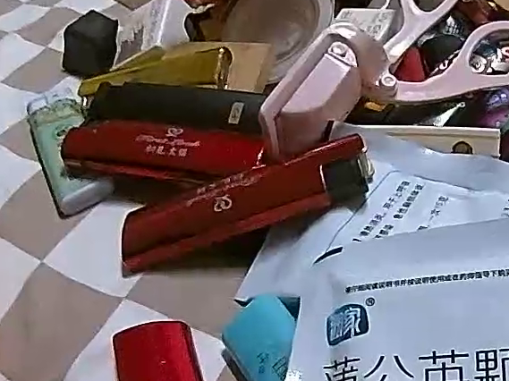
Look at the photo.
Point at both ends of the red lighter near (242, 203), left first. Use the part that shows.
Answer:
(118, 249) and (369, 162)
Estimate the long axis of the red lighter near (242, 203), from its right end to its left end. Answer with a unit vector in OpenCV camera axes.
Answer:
(-0.93, 0.31, 0.22)
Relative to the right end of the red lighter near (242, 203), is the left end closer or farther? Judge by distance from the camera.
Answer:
Farther.
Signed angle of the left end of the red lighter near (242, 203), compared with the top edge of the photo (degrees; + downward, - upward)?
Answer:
19
